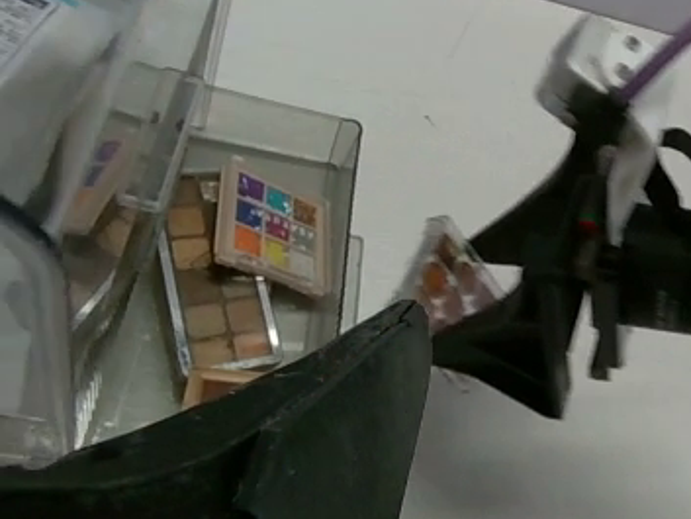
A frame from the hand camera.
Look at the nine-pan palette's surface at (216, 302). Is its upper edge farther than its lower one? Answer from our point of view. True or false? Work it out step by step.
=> Normal (right, down, forward): (0.30, -0.44, -0.85)
Result: True
